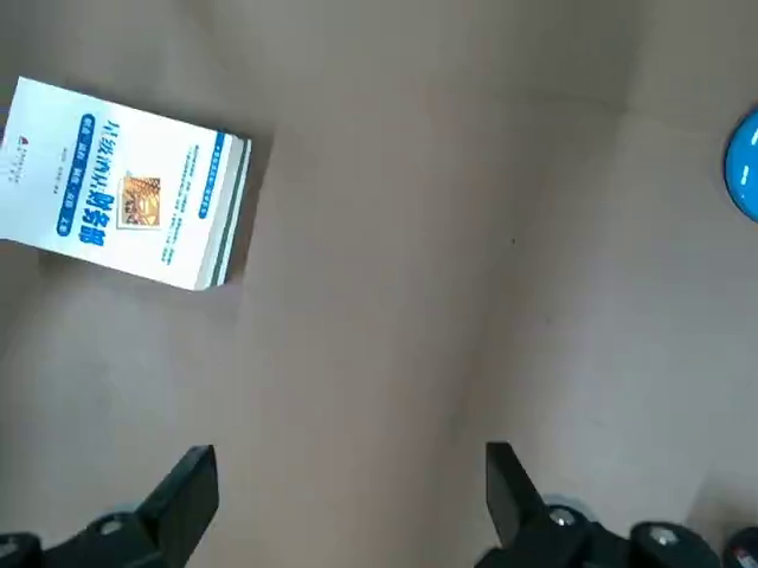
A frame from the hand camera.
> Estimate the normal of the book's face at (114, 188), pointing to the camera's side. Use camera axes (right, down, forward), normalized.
(-0.04, 0.07, -1.00)
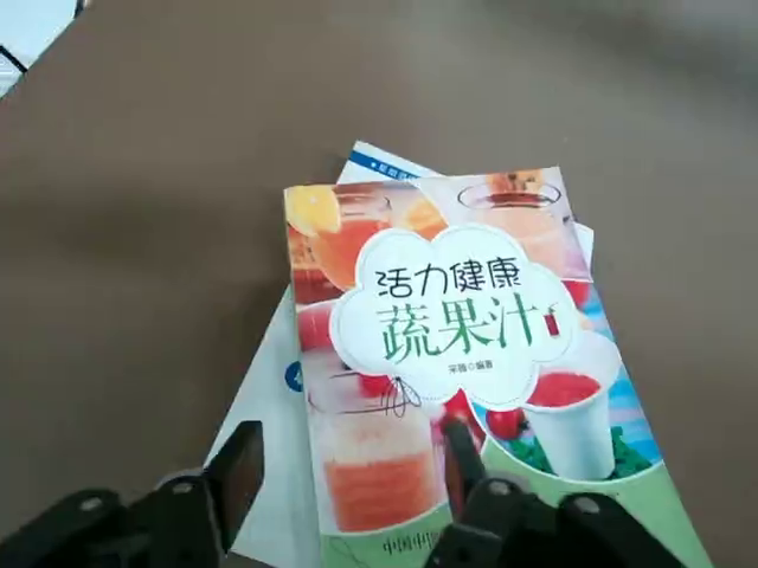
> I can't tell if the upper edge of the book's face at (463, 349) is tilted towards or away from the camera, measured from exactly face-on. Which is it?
away
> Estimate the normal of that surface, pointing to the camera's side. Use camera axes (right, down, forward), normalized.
(0.12, -0.45, -0.89)
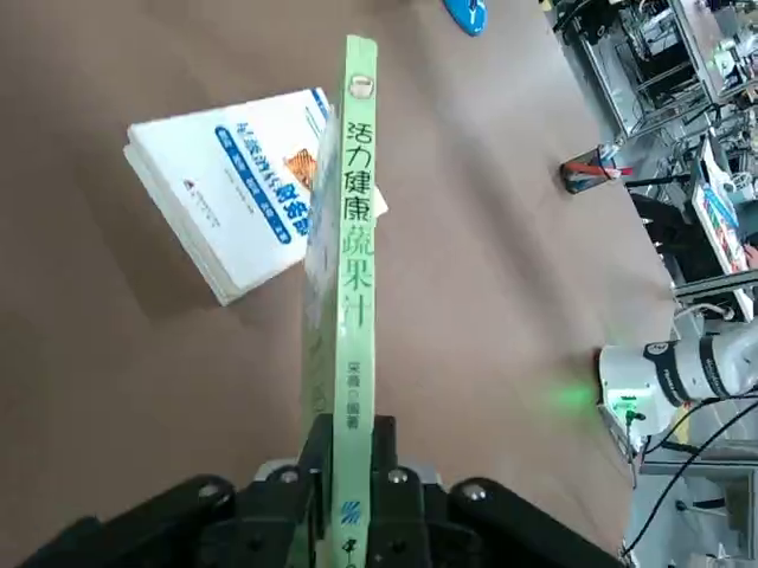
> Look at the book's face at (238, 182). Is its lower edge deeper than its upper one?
no
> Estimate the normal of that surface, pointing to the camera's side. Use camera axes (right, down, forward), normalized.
(0.60, -0.27, -0.75)
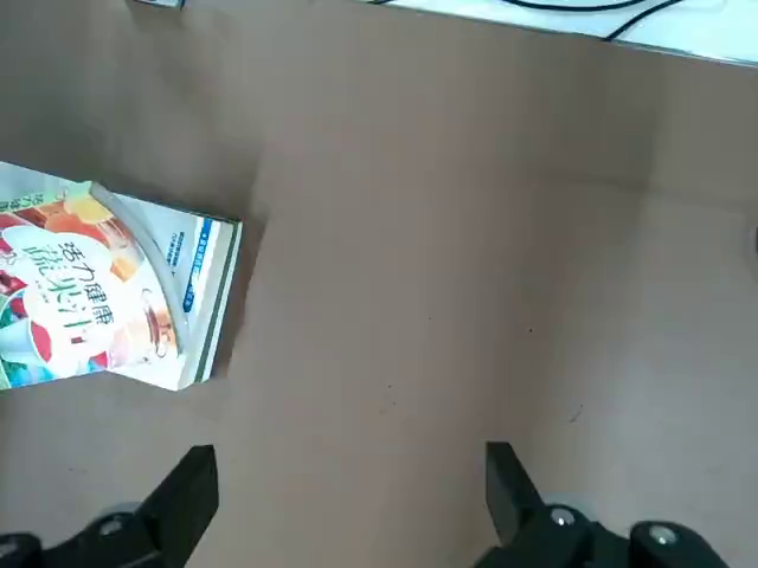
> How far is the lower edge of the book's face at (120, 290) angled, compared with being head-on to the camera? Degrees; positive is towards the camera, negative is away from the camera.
-4
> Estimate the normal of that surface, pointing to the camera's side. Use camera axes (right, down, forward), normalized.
(0.24, 0.06, -0.97)
